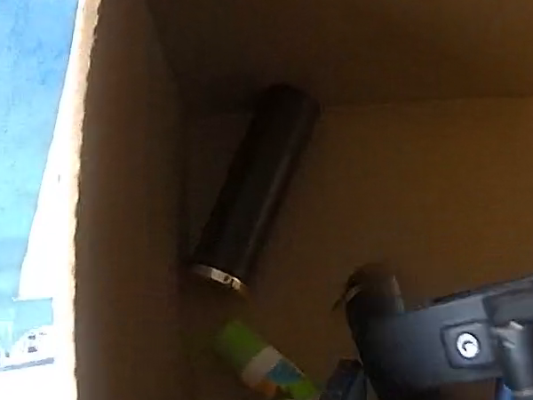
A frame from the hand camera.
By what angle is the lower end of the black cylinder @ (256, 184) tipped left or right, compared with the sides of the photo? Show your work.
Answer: Ends: lower (217, 282); upper (297, 88)
Result: Left by 22°.
